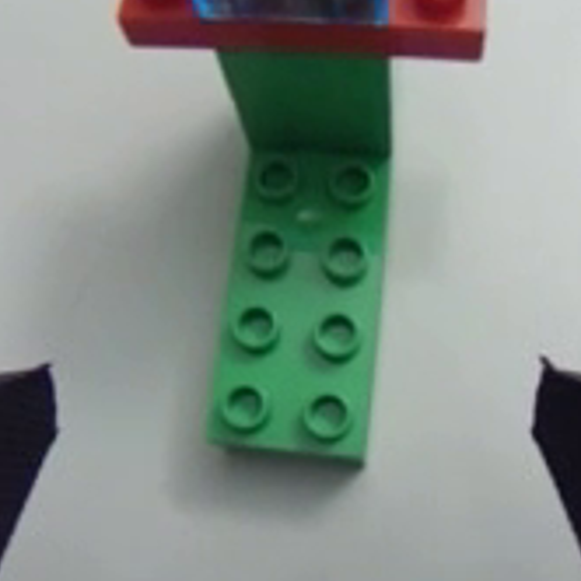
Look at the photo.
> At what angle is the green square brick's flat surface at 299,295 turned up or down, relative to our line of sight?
Up by 15 deg.
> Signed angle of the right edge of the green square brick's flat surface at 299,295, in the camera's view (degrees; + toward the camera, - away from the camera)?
4
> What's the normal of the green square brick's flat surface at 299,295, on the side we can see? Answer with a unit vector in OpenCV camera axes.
x=-0.09, y=-0.26, z=-0.96
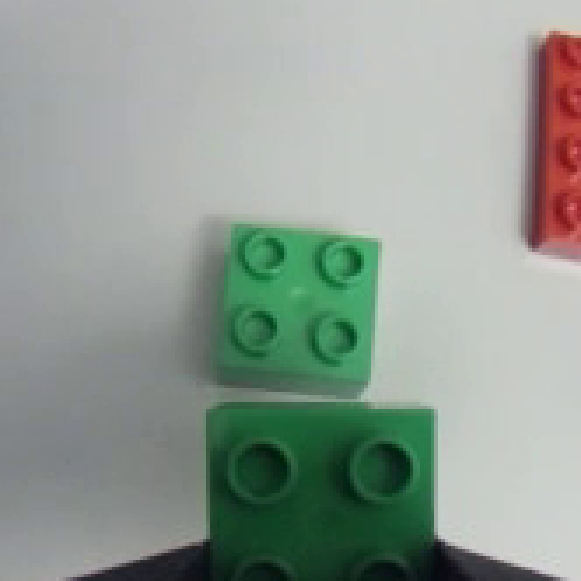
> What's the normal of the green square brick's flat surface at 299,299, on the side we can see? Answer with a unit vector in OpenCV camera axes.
x=0.03, y=-0.22, z=-0.97
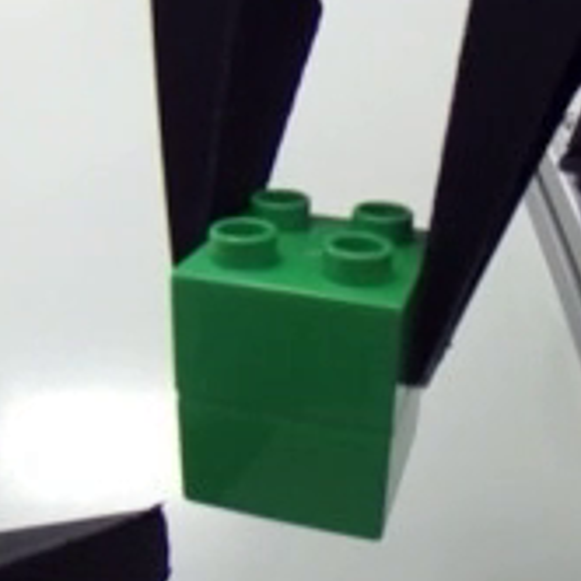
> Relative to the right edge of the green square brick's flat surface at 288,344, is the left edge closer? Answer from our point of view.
No.
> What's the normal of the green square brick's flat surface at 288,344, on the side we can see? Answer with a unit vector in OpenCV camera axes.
x=-0.32, y=0.37, z=-0.87
